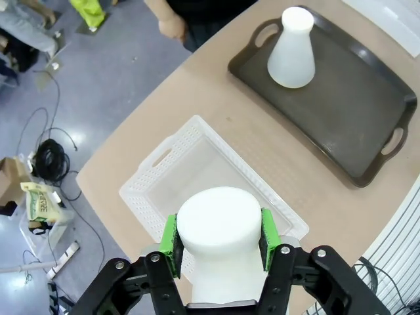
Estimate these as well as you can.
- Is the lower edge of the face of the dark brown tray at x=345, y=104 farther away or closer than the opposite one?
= Closer
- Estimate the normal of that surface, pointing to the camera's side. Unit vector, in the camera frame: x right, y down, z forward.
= [-0.19, -0.18, -0.96]
